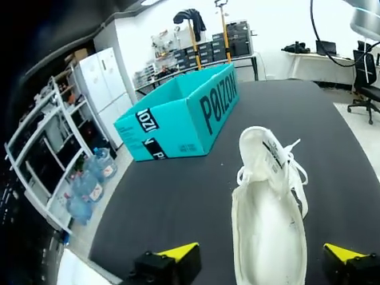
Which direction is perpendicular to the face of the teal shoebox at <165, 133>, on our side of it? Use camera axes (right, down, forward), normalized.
(-0.38, 0.61, -0.70)

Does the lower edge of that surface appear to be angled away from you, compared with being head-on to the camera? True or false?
True

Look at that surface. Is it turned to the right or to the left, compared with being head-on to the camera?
Left

